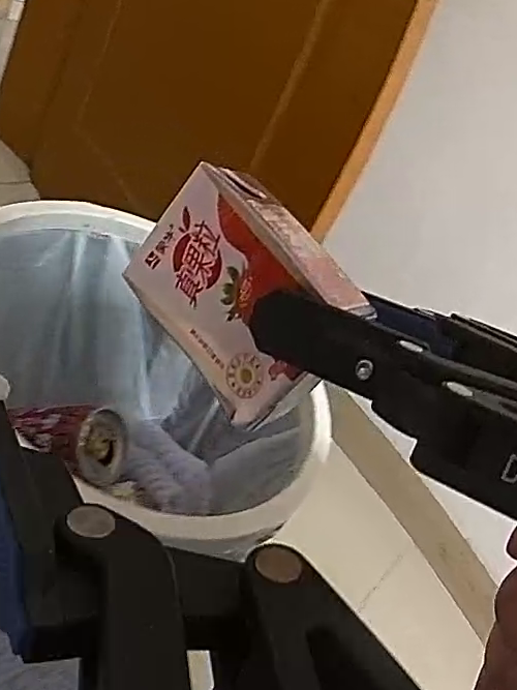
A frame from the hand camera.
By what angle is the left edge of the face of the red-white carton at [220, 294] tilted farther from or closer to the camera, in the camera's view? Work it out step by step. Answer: Normal (right, down, forward): x=-0.38, y=0.11, z=-0.92
Result: 26° farther.
